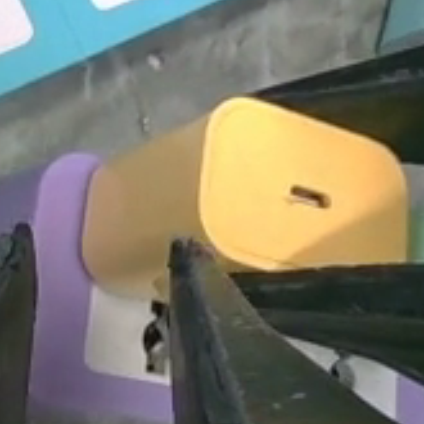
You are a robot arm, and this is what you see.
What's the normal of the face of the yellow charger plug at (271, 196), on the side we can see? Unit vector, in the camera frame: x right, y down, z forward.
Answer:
x=0.53, y=-0.16, z=-0.83
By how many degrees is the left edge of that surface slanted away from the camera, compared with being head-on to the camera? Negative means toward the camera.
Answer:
-36
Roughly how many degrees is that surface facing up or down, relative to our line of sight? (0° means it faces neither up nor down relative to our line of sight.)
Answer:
up by 12°
